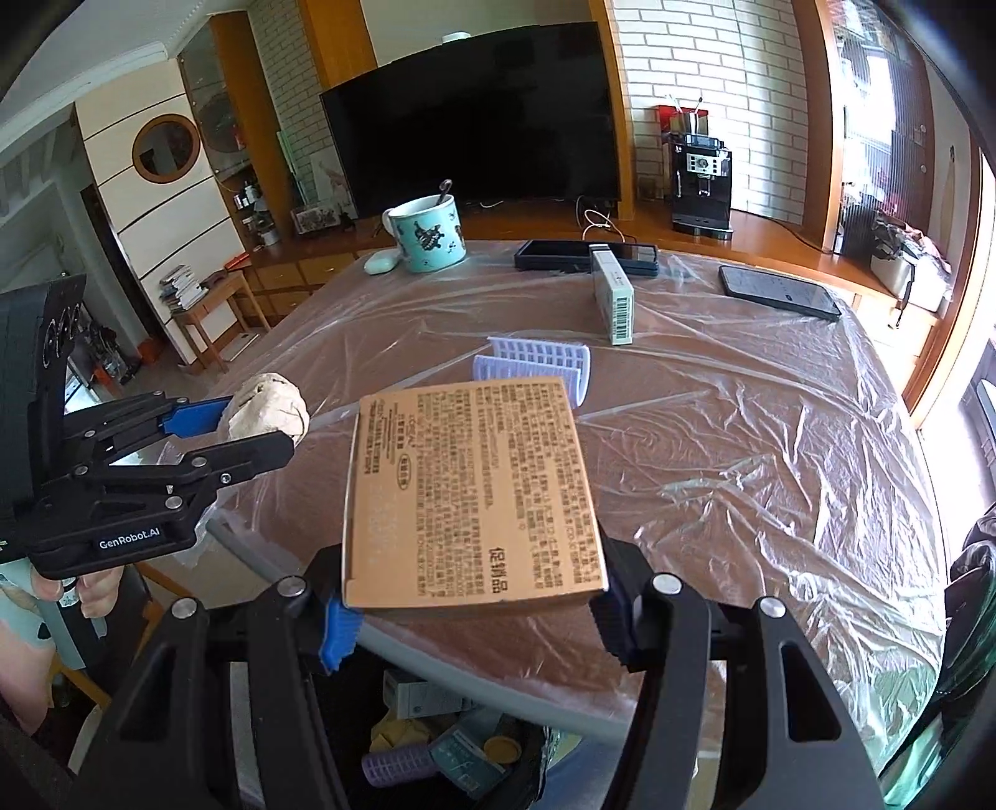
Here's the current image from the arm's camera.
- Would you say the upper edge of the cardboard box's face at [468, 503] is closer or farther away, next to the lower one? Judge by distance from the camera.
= farther away
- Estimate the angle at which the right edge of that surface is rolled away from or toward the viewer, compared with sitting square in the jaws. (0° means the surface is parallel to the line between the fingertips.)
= toward the viewer by 4°
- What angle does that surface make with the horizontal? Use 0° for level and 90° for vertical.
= 12°
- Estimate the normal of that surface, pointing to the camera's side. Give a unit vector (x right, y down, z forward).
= [-0.02, -0.59, -0.81]
